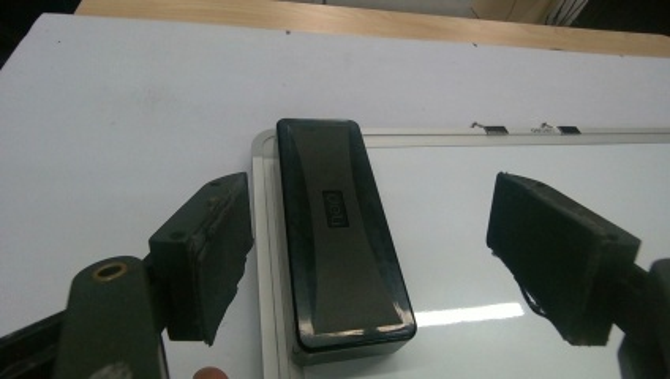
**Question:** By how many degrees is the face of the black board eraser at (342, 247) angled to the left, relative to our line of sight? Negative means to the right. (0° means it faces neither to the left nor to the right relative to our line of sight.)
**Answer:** -11

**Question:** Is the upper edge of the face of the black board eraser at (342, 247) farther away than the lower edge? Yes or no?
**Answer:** Yes.

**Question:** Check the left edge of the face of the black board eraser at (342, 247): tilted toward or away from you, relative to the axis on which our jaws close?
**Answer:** Toward.

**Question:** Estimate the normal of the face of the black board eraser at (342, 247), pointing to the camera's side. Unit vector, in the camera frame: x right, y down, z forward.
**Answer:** (0.15, -0.59, -0.79)

